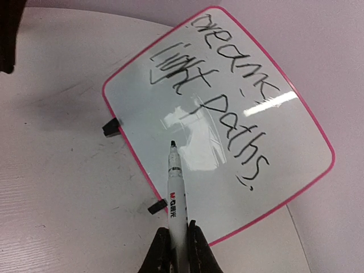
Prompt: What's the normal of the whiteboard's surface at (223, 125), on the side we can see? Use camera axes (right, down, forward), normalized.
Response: (-0.25, -0.05, -0.97)

